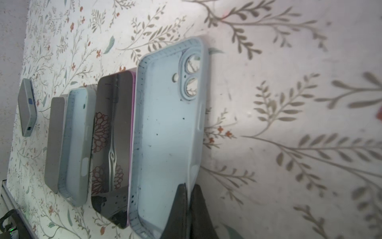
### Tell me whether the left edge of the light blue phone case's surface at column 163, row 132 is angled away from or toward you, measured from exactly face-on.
away

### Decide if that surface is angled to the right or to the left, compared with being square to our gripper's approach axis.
left

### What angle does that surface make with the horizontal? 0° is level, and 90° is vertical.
0°

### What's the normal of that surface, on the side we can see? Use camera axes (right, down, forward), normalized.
x=-0.49, y=-0.05, z=-0.87

